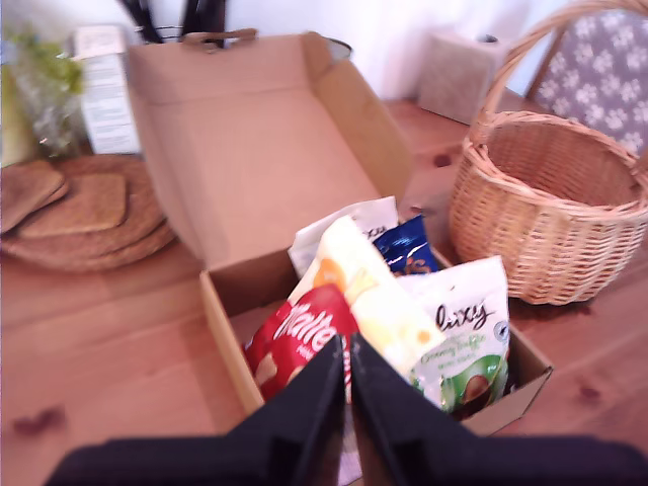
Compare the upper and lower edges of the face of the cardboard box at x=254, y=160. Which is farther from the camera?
the upper edge
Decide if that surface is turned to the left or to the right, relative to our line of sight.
to the right
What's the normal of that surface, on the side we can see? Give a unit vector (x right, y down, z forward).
[0.21, -0.56, -0.80]
